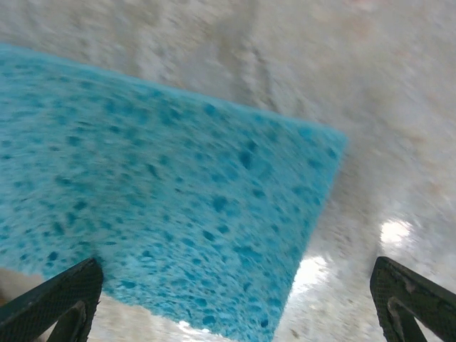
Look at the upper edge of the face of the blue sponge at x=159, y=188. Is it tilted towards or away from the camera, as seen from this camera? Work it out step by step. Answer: Normal (right, down, forward): (-0.10, 0.22, -0.97)
Result: towards
